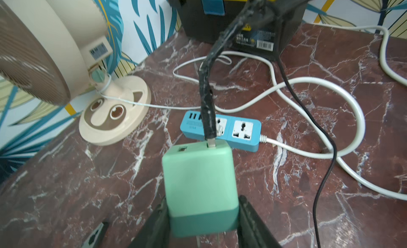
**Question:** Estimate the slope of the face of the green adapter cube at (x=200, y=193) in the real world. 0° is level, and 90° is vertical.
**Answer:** 37°

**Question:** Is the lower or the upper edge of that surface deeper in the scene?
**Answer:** lower

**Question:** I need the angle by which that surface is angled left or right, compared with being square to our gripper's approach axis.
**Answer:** 0°

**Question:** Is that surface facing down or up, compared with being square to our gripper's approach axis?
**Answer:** up

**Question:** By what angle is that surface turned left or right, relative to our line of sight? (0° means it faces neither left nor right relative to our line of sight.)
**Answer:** 1° left

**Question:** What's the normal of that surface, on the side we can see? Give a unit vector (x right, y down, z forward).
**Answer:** (0.00, 0.07, -1.00)

